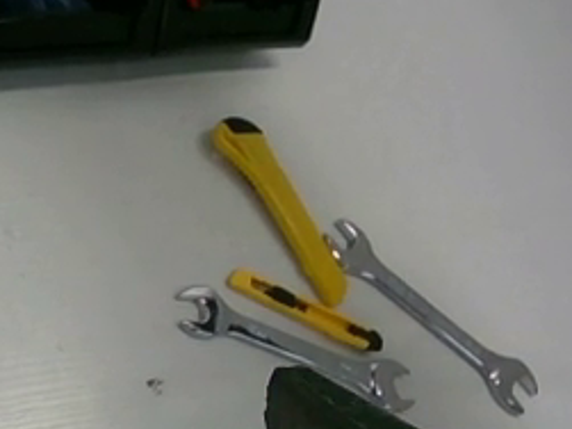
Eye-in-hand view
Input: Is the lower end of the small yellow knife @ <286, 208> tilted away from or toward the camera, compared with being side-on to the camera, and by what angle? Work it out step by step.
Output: Ends: lower <343, 301>; upper <228, 117>
Axis, upper to lower (right, down, forward): x=0.52, y=0.85, z=0.05
Result: 3° away
